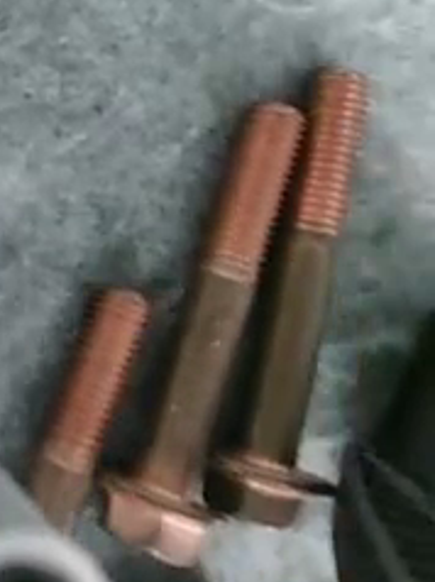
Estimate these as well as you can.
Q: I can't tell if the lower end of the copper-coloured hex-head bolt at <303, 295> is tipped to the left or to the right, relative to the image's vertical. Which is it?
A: left
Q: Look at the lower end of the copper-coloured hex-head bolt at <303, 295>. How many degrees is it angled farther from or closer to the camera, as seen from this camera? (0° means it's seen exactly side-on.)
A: closer by 6°
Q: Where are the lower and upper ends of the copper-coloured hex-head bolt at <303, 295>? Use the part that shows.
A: <256, 523> and <348, 70>
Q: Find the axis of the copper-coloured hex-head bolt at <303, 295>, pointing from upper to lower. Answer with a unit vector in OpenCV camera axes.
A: x=-0.22, y=0.97, z=-0.09
